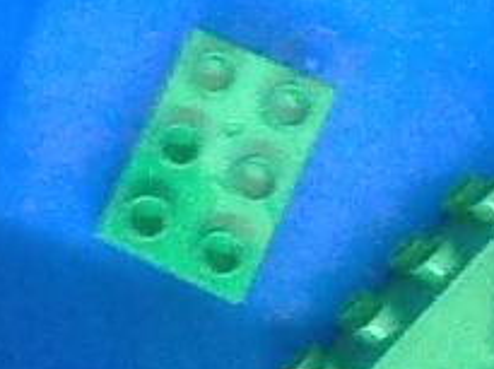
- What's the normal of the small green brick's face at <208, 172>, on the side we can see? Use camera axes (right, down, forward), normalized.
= (0.11, 0.00, -0.99)
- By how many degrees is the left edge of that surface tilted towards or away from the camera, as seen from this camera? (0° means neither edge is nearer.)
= 4° towards the camera
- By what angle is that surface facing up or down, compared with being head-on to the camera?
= 1° up
